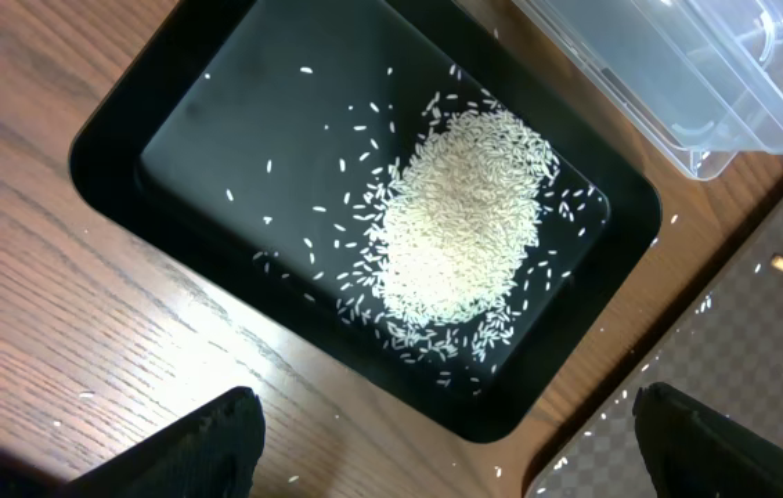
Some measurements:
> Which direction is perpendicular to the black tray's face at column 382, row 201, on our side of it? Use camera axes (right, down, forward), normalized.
x=0.09, y=0.13, z=-0.99
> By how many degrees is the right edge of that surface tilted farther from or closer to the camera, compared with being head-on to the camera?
4° farther from the camera.
